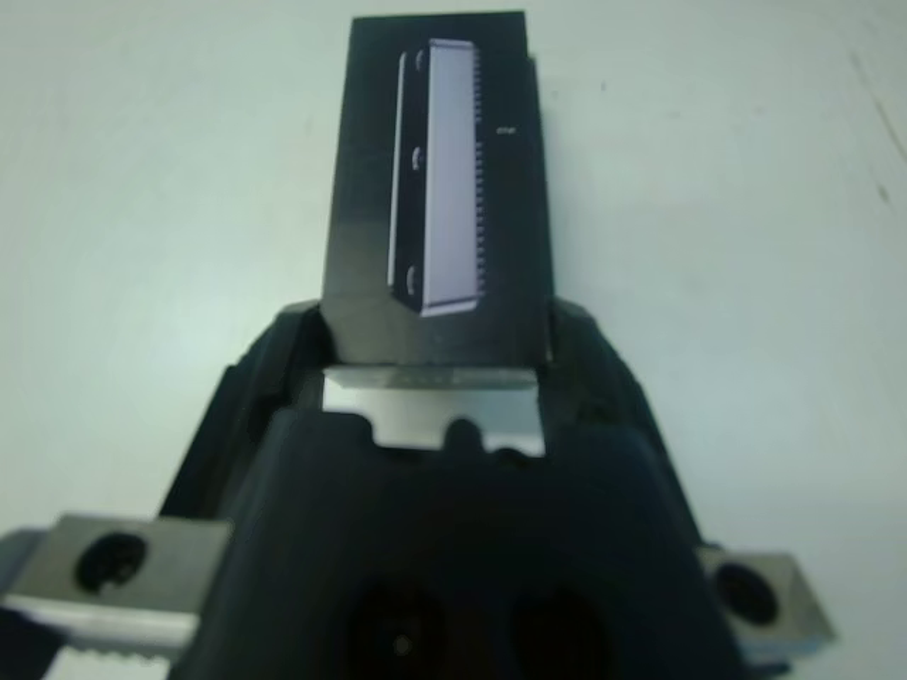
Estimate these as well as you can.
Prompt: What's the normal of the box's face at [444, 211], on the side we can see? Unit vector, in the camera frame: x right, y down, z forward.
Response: (-0.02, -0.28, -0.96)

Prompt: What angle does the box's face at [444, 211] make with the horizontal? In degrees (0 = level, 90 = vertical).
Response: 2 degrees

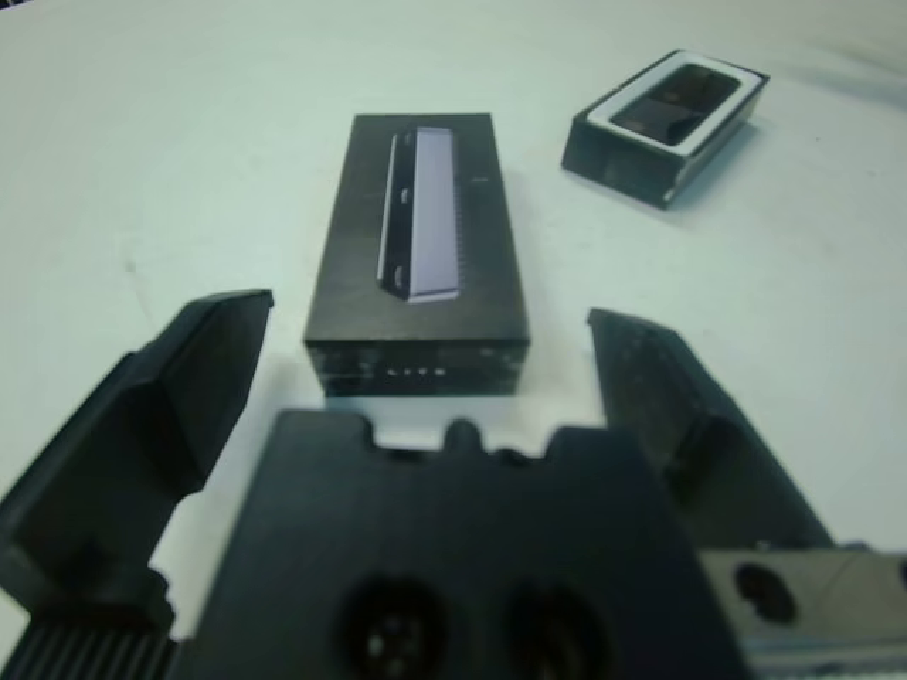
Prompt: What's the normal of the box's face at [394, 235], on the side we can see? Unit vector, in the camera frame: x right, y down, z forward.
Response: (0.02, -0.59, -0.80)

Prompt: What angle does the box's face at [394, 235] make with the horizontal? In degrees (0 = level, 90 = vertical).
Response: 1 degree

